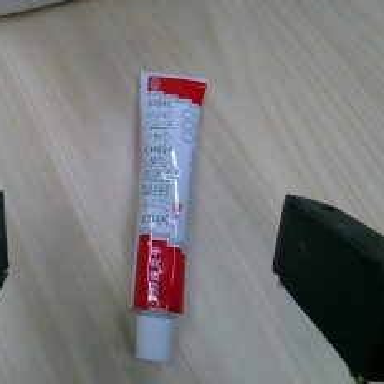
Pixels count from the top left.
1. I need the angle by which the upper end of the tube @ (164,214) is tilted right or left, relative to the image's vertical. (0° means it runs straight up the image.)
5 degrees right
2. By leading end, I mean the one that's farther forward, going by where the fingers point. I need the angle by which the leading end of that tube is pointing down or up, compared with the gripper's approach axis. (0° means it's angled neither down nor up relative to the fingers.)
52 degrees up
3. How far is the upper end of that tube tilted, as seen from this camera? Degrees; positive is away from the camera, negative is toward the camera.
19
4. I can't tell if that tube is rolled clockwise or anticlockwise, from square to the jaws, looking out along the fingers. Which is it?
clockwise
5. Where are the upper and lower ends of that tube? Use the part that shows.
(177,74) and (151,360)
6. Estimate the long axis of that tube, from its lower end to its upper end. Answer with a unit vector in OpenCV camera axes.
x=0.06, y=-0.94, z=0.35
